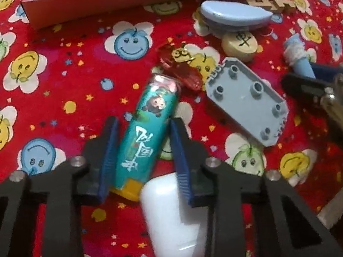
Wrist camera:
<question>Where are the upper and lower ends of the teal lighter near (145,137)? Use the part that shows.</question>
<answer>(168,76) and (120,197)</answer>
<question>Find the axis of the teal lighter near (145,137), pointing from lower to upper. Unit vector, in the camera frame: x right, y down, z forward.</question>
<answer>[0.31, -0.92, 0.25]</answer>
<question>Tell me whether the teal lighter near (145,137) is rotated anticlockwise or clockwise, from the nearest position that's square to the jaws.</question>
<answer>clockwise</answer>
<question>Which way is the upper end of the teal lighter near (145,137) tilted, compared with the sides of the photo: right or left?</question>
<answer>right</answer>
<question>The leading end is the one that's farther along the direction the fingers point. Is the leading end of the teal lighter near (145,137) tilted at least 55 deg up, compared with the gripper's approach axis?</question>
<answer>nope</answer>
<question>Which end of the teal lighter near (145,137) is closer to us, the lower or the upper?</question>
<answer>the lower end</answer>
